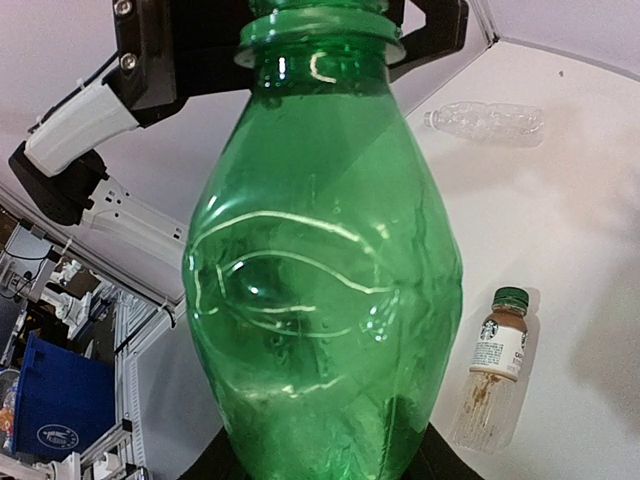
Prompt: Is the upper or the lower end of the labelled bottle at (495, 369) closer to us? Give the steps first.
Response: Ends: lower (472, 449); upper (511, 287)
Axis, upper to lower (right, down, forward): x=-0.36, y=0.84, z=-0.40
Result: lower

